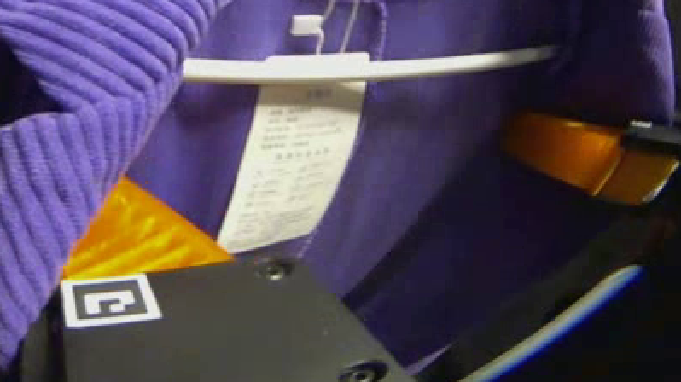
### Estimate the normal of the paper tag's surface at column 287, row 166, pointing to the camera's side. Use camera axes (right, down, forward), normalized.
x=0.61, y=0.41, z=-0.68

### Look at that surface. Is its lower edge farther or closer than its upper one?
Farther

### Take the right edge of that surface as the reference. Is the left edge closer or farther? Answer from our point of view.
Closer

